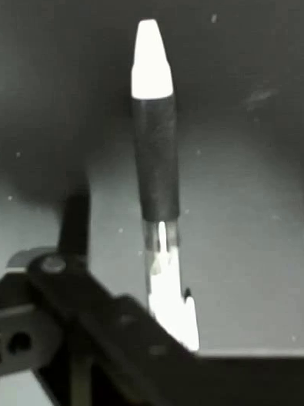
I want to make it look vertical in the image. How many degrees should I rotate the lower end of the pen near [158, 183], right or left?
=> turn it left by 4°
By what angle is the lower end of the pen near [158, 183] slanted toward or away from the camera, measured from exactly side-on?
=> away from the camera by 23°
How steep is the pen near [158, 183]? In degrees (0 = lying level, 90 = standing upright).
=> 0°
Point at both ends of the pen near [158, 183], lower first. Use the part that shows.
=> [169, 351] and [146, 19]
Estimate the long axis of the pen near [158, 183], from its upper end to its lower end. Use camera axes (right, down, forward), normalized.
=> x=0.06, y=0.92, z=0.38
